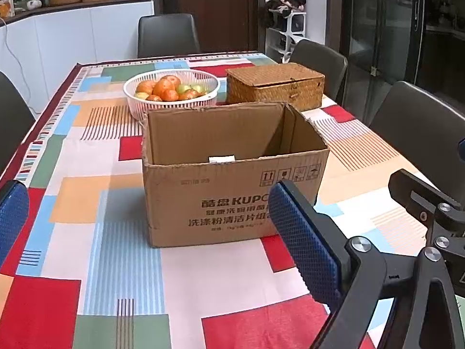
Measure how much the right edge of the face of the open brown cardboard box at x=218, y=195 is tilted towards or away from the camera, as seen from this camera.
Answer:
12° away
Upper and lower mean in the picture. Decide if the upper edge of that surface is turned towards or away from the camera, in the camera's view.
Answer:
towards
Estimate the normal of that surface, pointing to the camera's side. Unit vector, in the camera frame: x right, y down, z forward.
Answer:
(0.20, 0.62, -0.75)
